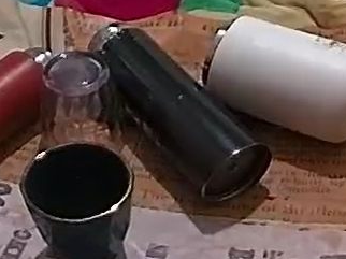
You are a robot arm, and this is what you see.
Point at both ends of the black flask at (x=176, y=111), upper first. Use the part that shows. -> (x=106, y=27) and (x=248, y=192)
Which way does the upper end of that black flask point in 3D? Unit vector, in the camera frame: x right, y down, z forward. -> (-0.50, -0.64, 0.58)
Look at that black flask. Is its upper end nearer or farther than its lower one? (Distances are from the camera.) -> farther
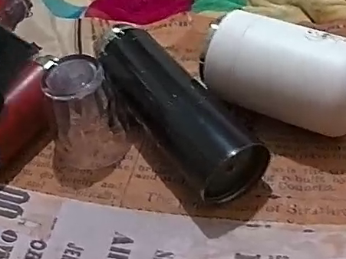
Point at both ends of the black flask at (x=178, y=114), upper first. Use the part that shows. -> (x=110, y=34) and (x=247, y=191)
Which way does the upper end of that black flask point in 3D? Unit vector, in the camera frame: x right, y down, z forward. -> (-0.51, -0.62, 0.60)
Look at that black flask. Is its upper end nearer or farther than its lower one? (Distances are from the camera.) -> farther
